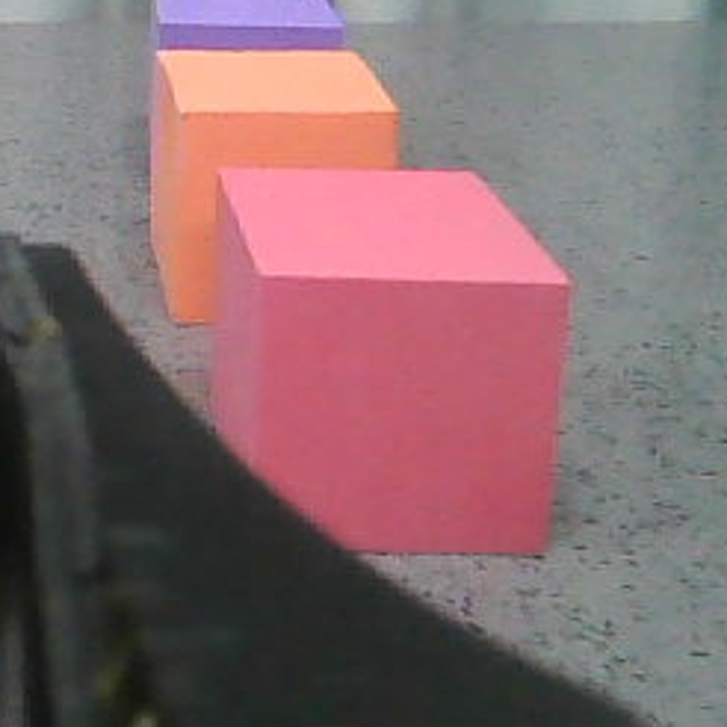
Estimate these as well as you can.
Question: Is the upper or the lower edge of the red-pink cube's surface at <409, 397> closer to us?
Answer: Upper.

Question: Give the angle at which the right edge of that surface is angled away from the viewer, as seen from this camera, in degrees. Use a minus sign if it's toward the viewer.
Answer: 12

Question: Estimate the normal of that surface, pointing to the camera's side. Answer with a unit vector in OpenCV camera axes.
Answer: x=0.16, y=0.47, z=-0.87

